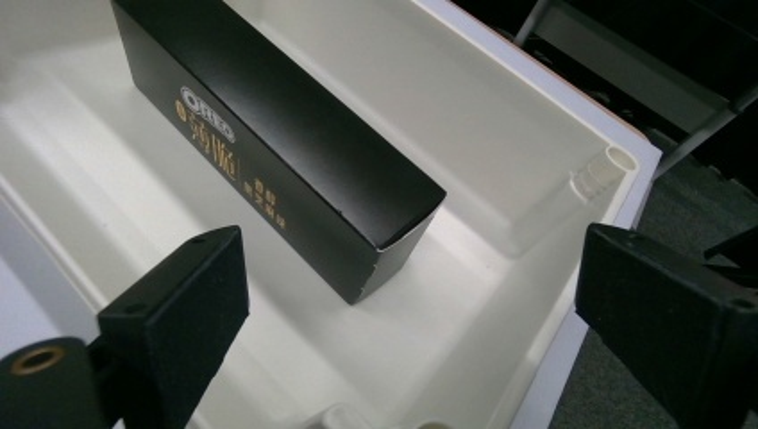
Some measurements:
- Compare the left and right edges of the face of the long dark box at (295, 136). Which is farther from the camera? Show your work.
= Normal (right, down, forward): x=0.27, y=-0.55, z=-0.79
Result: The right edge.
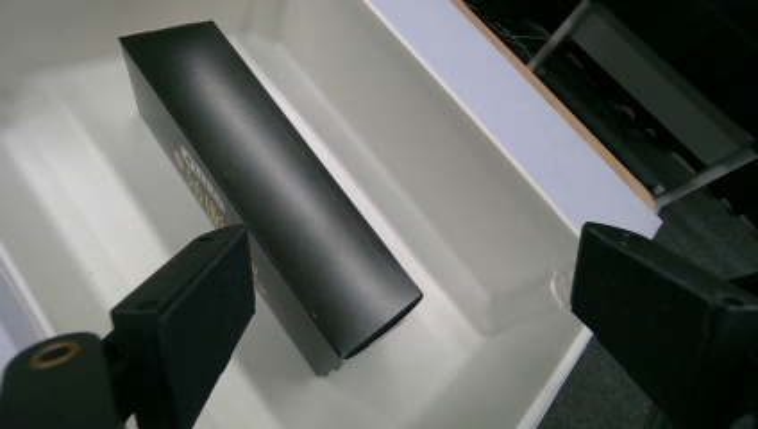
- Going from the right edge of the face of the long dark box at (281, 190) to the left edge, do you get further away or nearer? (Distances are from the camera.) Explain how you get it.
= Normal (right, down, forward): x=0.34, y=-0.45, z=-0.83
Result: Nearer.
